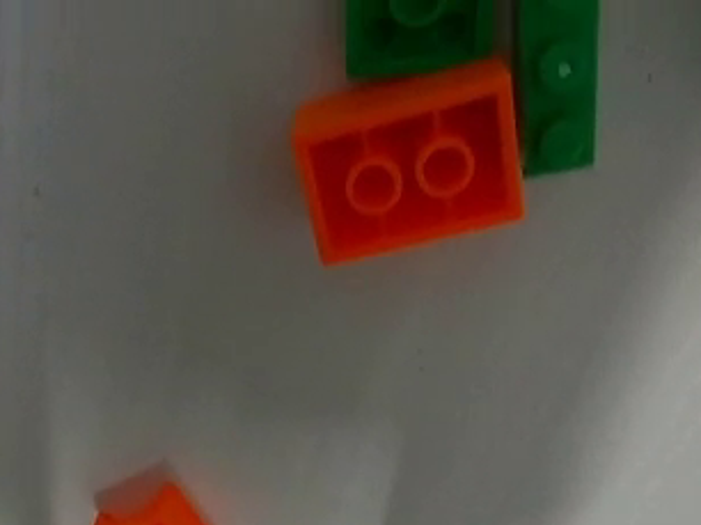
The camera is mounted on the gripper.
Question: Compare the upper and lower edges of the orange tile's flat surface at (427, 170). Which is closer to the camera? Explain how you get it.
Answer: Normal (right, down, forward): x=-0.03, y=0.29, z=-0.96
Result: Upper.

